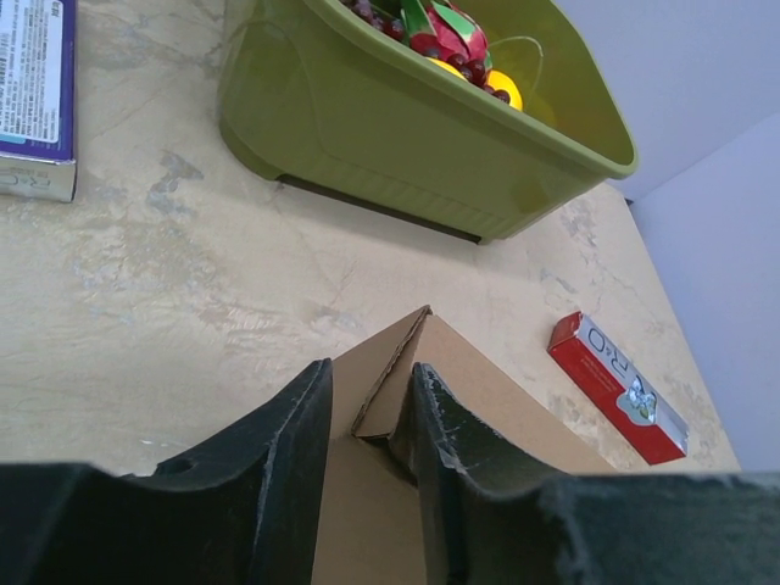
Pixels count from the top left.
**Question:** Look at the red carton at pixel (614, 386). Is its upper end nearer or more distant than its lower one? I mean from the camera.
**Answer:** Nearer

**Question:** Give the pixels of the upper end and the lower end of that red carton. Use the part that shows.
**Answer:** (558, 322) and (679, 459)

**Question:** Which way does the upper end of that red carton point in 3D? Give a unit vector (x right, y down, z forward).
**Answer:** (-0.68, -0.73, -0.08)

